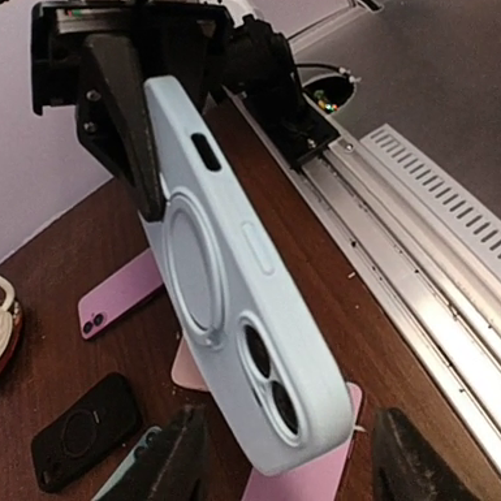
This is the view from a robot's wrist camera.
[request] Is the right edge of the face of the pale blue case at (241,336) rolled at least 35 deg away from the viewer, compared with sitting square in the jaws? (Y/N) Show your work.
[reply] Normal (right, down, forward): x=-0.88, y=0.20, z=-0.43
Line between the fingertips: x=1.00, y=0.01, z=-0.09
Result: N
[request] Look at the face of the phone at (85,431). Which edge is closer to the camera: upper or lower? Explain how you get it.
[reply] Normal (right, down, forward): x=-0.44, y=-0.55, z=-0.71
Result: Lower
